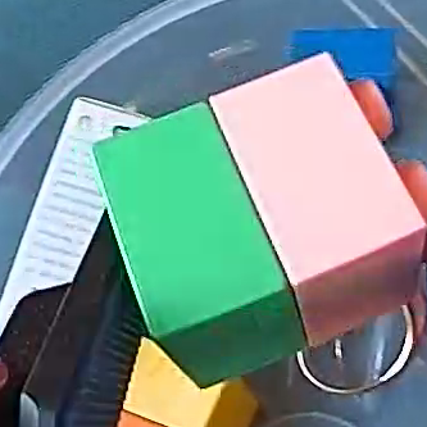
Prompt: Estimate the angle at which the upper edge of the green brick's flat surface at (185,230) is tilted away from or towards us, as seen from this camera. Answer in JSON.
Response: {"direction": "away", "degrees": 25}

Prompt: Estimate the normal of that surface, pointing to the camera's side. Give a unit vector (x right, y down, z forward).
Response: (-0.18, -0.42, -0.89)

